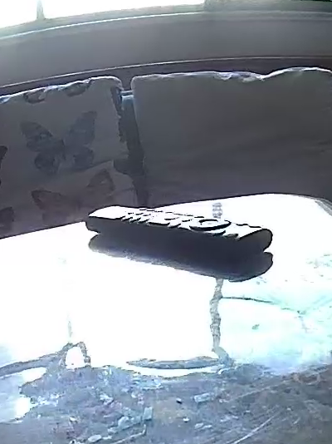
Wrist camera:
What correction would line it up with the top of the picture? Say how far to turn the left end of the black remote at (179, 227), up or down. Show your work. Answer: Ends: left (85, 217); right (272, 241)
Result: turn it down by 7 deg
